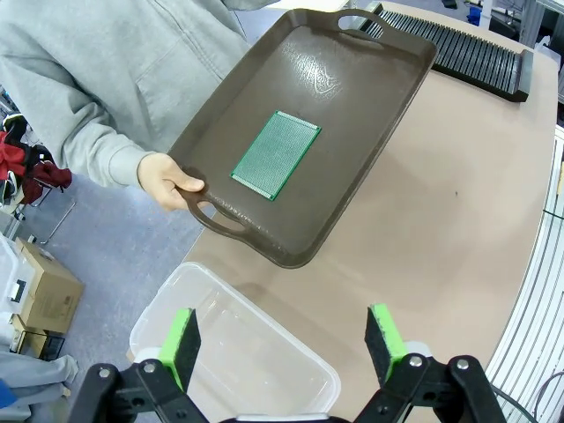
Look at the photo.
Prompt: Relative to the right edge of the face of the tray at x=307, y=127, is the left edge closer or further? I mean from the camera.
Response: Further

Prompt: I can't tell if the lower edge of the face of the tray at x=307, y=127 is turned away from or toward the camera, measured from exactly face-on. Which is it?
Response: Toward the camera

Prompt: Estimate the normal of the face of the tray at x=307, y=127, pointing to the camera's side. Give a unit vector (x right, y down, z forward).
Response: (-0.31, -0.28, -0.91)

